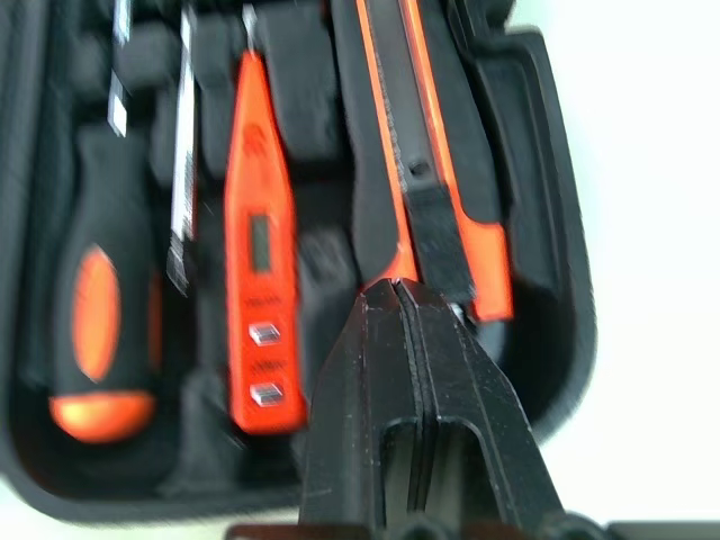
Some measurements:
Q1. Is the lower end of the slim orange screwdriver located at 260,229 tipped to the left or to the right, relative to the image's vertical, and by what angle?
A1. right by 2°

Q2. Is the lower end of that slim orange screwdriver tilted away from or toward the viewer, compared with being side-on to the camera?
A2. toward

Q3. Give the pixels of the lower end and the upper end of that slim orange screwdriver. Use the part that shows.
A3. 267,434 and 253,6

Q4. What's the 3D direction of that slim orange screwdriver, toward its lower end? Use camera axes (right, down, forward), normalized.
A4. [0.10, 0.95, -0.31]

